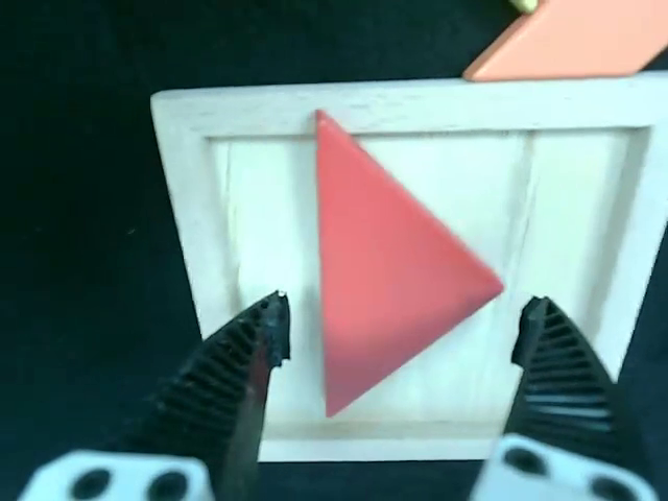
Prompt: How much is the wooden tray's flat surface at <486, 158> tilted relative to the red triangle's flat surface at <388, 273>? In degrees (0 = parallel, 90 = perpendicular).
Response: 1 degree

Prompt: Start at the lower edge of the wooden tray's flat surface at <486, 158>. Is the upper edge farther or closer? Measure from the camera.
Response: closer

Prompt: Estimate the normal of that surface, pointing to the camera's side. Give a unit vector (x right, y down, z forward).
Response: (0.05, 0.49, -0.87)

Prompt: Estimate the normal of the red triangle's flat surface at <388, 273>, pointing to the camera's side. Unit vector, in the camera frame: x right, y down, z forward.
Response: (0.04, 0.47, -0.88)

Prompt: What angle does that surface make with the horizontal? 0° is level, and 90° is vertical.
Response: 1 degree

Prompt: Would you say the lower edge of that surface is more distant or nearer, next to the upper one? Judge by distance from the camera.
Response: more distant

